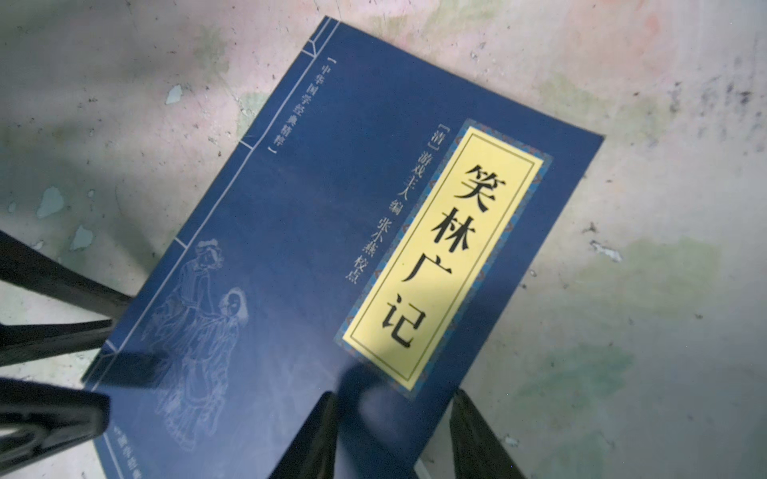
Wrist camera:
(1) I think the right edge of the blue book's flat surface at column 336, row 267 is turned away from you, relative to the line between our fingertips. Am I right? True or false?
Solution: False.
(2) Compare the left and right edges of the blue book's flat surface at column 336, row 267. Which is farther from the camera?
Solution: The left edge.
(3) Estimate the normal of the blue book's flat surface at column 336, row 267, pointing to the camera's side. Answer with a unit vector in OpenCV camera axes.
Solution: [-0.17, -0.22, -0.96]
